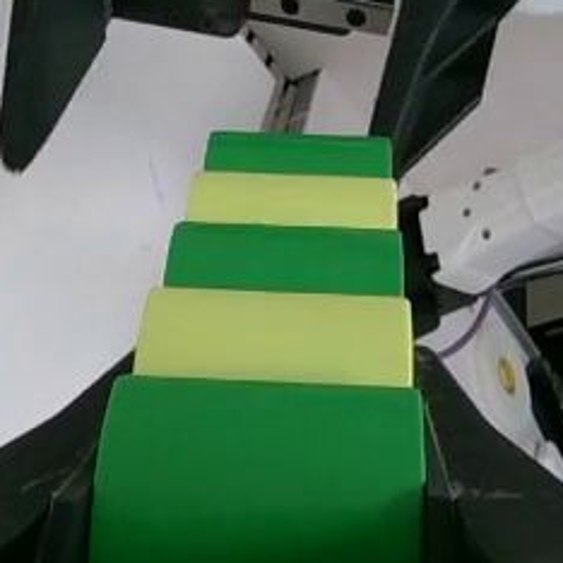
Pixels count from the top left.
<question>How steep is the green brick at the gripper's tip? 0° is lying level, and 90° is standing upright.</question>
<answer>57°</answer>
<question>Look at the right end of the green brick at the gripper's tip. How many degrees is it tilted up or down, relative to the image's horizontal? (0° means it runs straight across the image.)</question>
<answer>3° down</answer>
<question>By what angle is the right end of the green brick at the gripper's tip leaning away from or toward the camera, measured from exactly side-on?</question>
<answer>6° toward</answer>
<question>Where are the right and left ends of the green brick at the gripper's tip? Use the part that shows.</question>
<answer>(x=404, y=265) and (x=166, y=254)</answer>
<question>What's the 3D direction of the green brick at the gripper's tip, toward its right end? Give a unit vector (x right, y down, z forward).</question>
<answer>[0.99, 0.05, -0.11]</answer>
